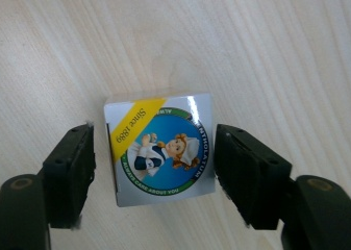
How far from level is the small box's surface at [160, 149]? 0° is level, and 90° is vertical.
3°
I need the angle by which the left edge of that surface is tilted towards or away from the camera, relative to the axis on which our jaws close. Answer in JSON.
{"direction": "towards", "degrees": 3}
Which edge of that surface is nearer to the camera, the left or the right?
The left edge
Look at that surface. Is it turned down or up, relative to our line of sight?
Down
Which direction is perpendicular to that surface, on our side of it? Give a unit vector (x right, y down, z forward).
[0.23, 0.15, -0.96]
